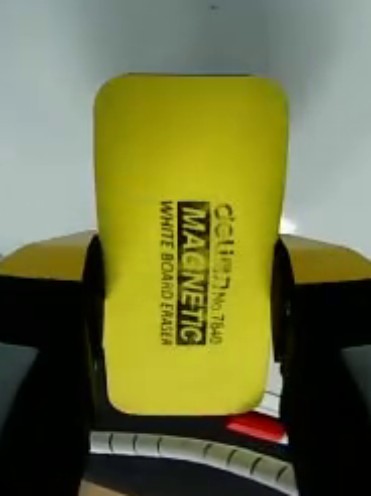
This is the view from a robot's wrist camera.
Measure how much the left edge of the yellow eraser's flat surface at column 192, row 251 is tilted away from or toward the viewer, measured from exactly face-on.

2 degrees toward.

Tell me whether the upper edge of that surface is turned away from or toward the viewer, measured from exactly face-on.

Toward.

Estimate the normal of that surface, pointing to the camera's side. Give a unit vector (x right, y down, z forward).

(0.02, 0.36, -0.93)

